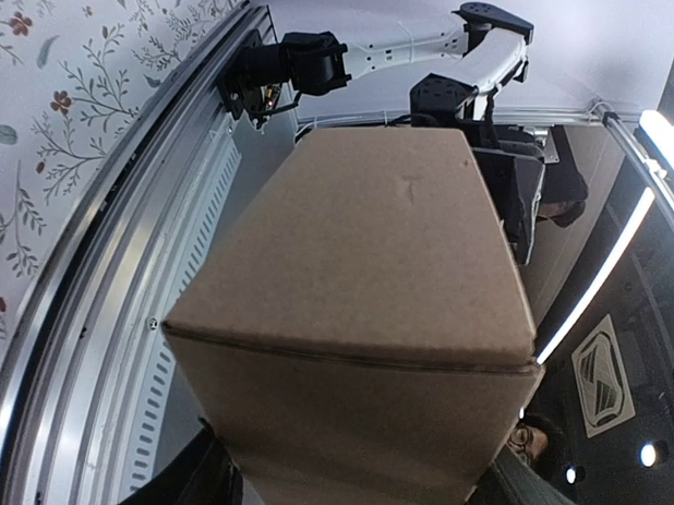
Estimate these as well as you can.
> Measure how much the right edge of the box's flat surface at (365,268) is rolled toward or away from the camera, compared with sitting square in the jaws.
3° toward
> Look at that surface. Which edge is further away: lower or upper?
upper
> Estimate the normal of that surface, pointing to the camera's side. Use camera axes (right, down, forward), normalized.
x=-0.06, y=-0.80, z=-0.59
